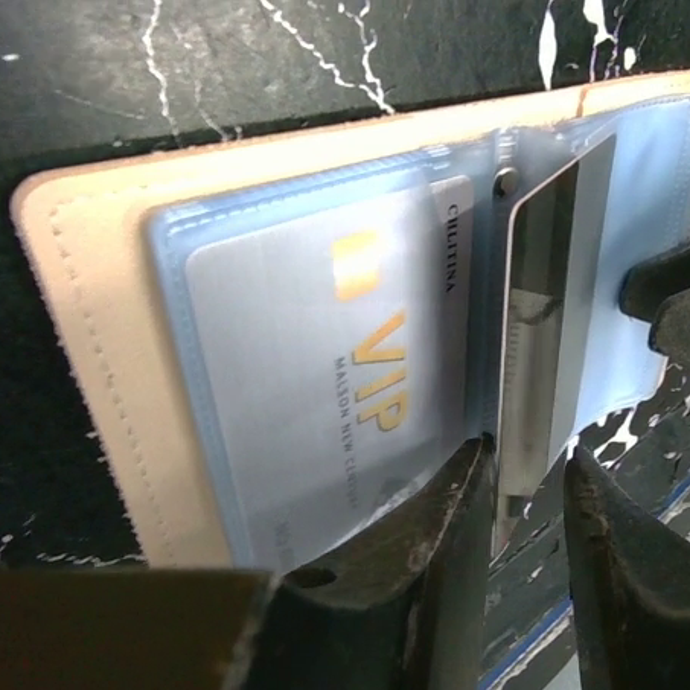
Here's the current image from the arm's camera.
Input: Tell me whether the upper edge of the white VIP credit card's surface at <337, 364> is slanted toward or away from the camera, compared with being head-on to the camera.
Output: Toward the camera.
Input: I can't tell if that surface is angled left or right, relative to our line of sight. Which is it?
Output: Right.
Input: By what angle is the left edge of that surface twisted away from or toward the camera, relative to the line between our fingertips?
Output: 46° toward the camera.
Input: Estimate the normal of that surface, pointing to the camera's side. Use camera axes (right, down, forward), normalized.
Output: x=0.54, y=0.43, z=-0.72
